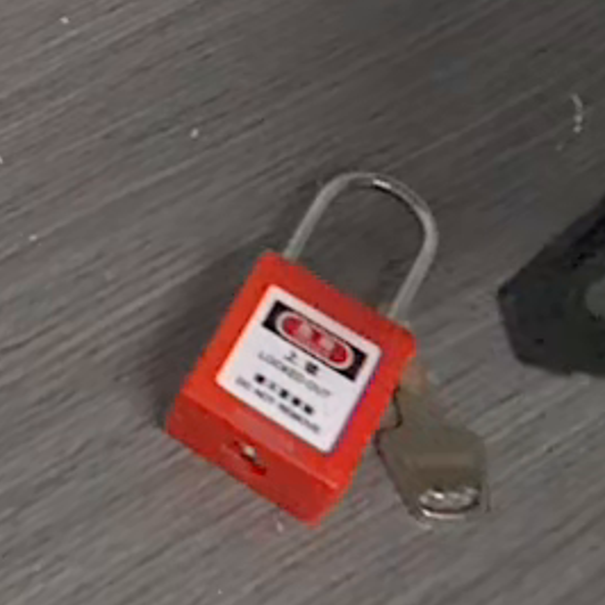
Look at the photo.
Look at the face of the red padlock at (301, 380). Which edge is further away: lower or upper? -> the upper edge
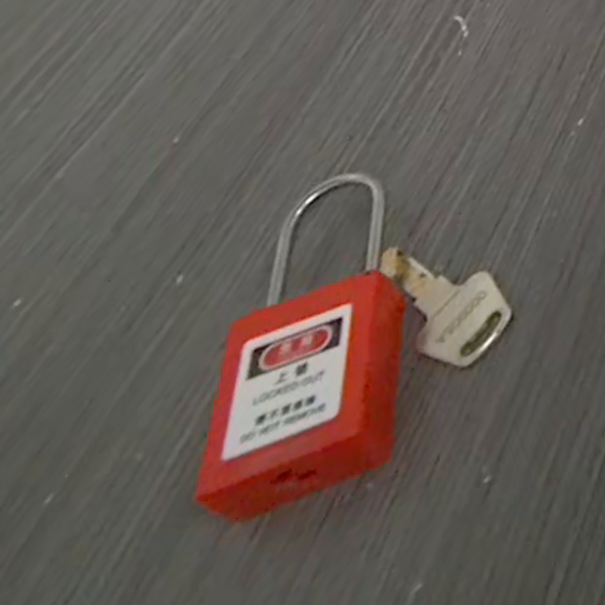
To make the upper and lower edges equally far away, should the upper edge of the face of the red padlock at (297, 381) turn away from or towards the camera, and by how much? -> turn it towards the camera by 29 degrees
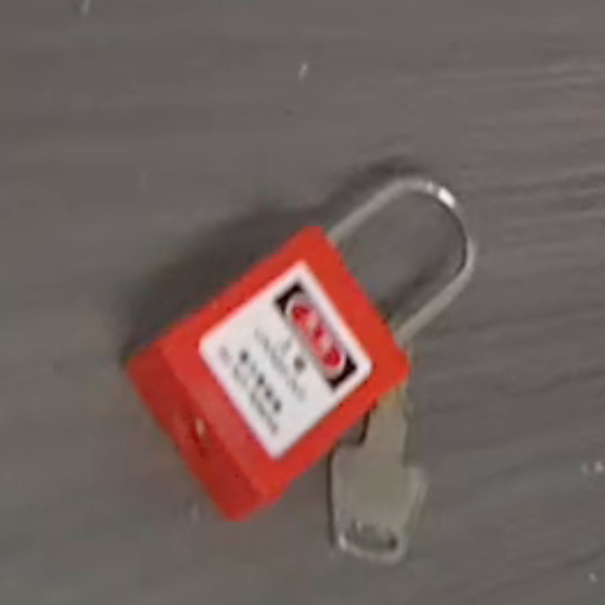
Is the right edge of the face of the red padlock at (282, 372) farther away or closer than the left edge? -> farther away
